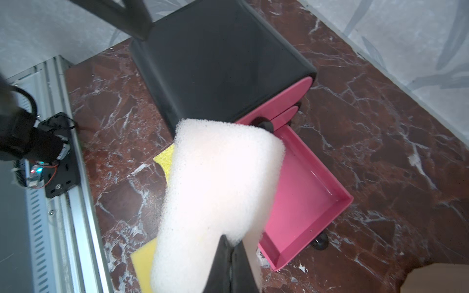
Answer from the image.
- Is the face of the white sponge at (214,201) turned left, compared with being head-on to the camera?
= Yep.
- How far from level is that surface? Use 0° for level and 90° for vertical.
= 18°.
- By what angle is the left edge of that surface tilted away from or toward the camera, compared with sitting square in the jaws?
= Away by 19°.
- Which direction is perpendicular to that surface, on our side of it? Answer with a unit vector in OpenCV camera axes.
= x=-0.30, y=-0.14, z=-0.94
